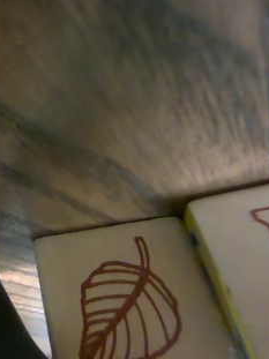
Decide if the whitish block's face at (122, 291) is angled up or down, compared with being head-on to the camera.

up

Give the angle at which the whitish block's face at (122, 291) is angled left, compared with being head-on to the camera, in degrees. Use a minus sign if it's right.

-1

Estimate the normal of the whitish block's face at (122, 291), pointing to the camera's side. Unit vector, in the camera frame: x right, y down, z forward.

(0.03, -0.51, -0.86)

